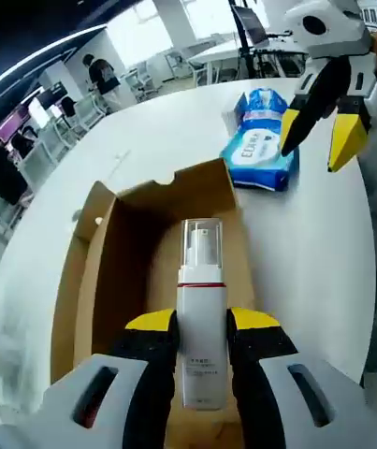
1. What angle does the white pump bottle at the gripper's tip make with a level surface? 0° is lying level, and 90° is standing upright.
10°
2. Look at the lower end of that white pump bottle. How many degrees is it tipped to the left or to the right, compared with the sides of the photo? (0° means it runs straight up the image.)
To the right by 1°
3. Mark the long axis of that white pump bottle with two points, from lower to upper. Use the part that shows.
(205, 410) and (202, 218)
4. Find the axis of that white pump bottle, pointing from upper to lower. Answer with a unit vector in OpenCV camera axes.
(-0.02, 0.91, -0.41)
